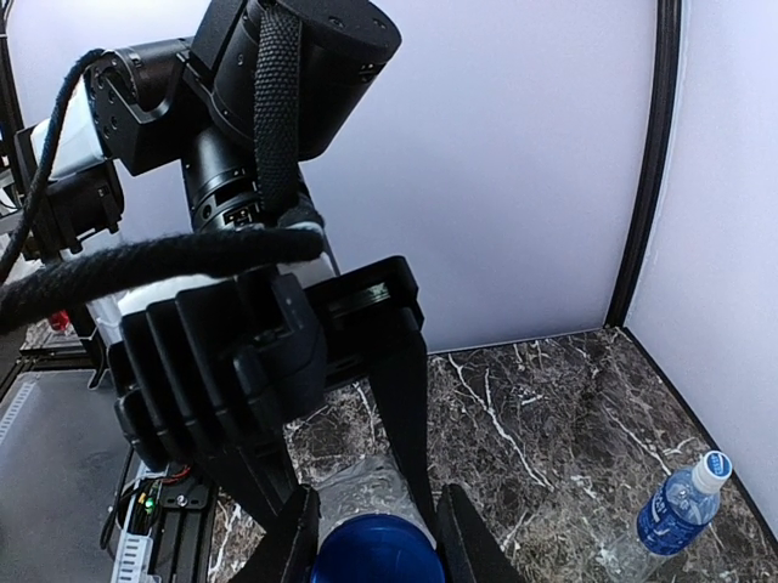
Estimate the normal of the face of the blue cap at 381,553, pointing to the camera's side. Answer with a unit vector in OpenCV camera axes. x=0.01, y=-0.59, z=-0.81
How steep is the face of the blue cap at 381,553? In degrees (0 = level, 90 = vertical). 21 deg
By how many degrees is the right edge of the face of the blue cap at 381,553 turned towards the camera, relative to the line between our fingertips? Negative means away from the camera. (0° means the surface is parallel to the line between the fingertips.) 0
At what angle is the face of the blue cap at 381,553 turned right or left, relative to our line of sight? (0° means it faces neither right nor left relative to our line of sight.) 0 deg
